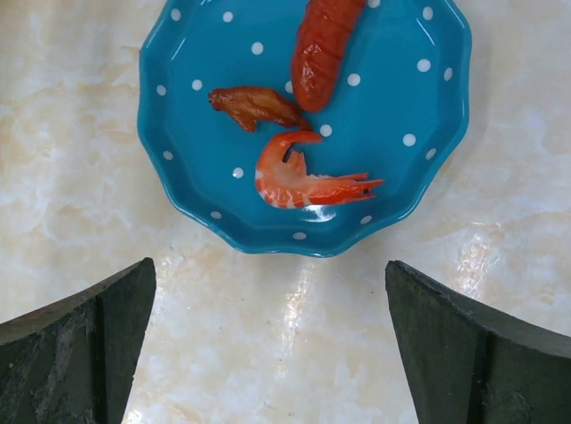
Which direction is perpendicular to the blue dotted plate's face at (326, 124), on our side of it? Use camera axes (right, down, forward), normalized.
(-0.20, 0.01, -0.98)
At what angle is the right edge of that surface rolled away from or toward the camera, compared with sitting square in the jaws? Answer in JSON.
{"direction": "toward", "degrees": 13}
